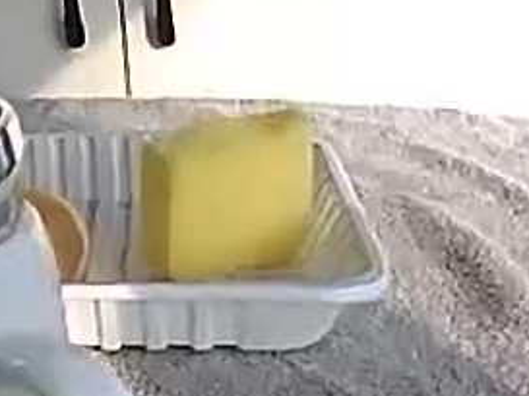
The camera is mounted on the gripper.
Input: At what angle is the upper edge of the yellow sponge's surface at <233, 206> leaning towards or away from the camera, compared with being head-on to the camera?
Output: 20° towards
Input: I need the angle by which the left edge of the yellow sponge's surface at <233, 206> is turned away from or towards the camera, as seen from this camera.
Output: 30° towards
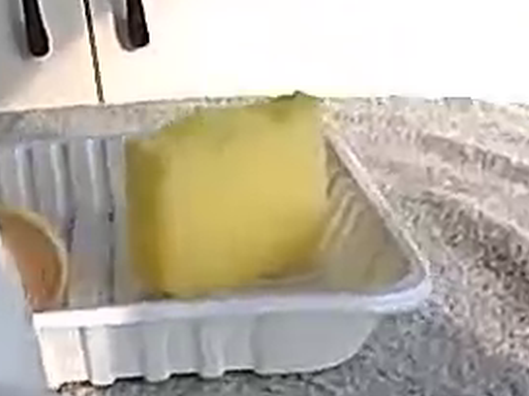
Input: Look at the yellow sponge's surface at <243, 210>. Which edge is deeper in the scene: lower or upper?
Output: lower
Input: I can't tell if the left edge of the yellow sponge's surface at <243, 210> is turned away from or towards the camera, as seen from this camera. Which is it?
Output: towards
